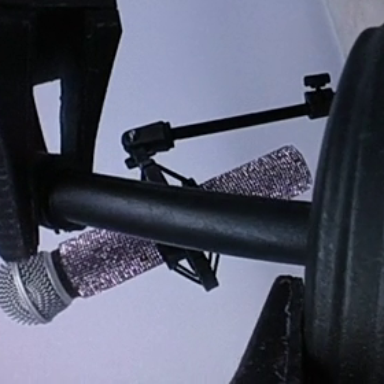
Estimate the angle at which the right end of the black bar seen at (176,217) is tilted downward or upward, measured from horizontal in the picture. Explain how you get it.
Ends: right (307,239); left (47,186)
Result: 12° down.
